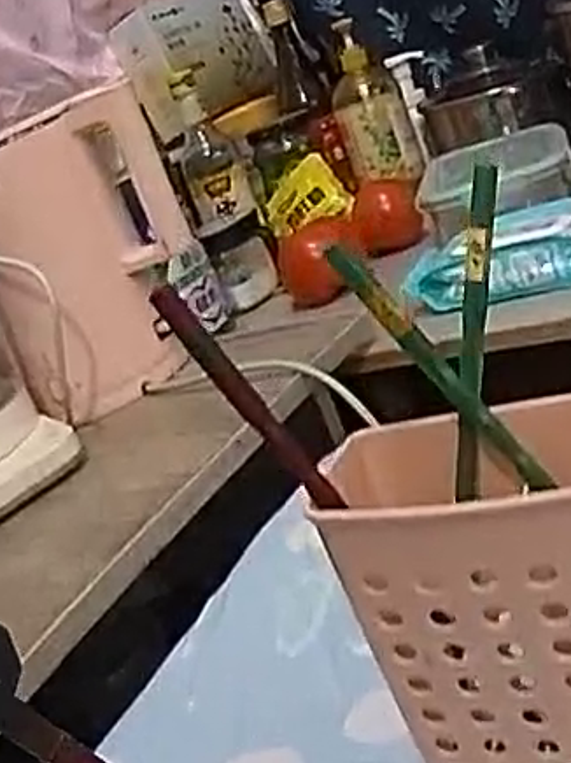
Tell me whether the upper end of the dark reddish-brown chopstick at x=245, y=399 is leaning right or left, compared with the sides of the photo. Left
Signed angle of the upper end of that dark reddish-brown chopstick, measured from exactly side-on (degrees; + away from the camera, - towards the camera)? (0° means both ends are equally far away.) -6
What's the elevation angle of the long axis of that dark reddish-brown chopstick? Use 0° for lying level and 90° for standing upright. 69°
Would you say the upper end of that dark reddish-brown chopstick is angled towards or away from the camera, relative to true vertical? Away from the camera
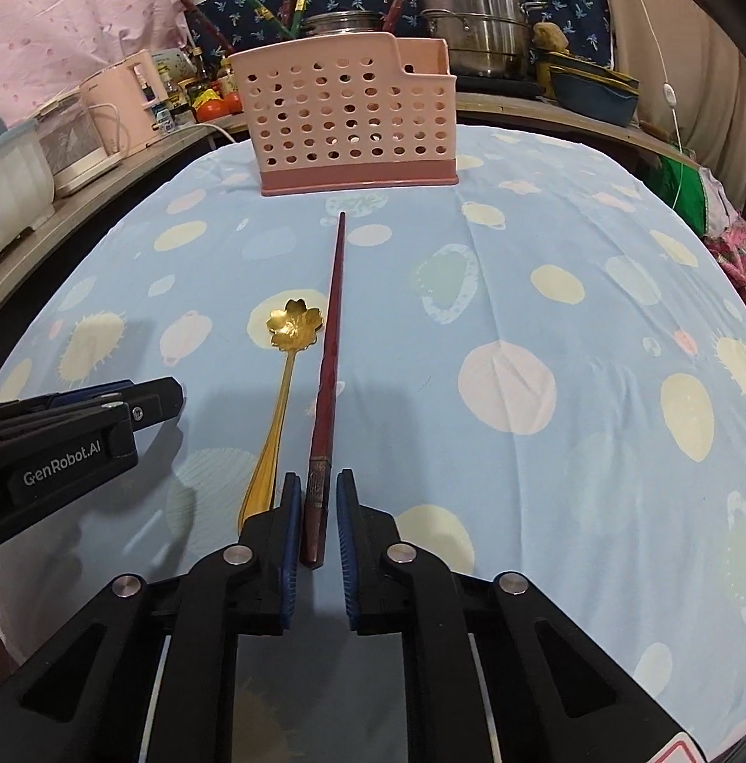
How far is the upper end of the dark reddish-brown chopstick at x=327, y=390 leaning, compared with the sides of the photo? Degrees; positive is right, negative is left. 5
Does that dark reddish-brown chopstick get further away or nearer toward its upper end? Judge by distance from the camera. Further away
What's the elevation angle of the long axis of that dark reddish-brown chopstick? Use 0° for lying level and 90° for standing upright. 1°
